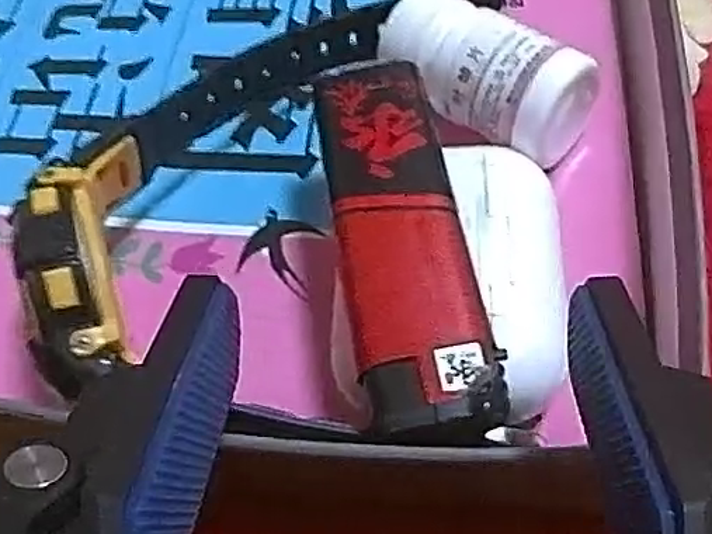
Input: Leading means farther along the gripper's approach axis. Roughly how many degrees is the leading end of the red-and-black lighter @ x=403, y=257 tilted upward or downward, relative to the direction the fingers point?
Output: Up by 31 deg.
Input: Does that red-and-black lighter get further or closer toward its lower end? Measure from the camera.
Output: Closer.
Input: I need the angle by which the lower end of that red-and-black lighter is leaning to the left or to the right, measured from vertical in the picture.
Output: Right by 13 deg.
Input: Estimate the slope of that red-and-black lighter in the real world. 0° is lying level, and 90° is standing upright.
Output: 2 deg.
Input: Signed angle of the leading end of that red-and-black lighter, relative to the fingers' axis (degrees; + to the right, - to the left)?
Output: -13
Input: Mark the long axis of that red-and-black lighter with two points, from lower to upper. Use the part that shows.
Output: x=447, y=446 and x=361, y=66
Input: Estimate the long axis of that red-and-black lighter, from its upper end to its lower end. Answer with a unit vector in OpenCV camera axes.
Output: (0.15, 0.84, -0.51)
